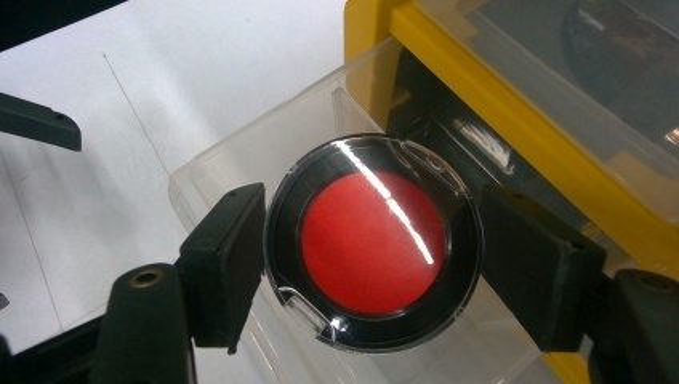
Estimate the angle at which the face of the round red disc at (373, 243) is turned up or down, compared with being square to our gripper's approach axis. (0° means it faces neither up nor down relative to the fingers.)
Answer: Up by 30°.
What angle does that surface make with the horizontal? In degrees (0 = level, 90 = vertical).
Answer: 12°.
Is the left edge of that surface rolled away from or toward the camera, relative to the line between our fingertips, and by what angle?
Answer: Away by 3°.
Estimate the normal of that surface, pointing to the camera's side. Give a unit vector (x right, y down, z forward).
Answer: [-0.04, -0.20, -0.98]
